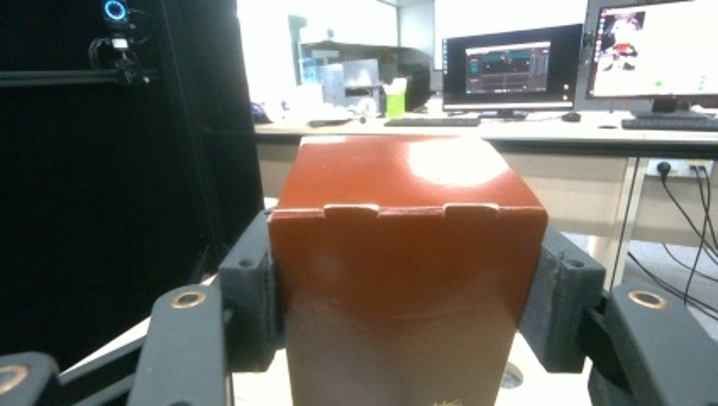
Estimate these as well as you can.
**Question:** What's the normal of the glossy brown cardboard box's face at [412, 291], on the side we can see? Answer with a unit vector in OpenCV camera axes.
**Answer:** (0.03, 0.40, -0.92)

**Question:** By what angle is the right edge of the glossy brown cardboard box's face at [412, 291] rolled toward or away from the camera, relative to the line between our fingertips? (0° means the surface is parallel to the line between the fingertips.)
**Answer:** away from the camera by 2 deg

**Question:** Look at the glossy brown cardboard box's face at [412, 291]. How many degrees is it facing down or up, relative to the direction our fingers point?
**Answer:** down by 6 deg

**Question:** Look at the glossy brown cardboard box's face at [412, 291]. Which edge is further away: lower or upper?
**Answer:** the lower edge

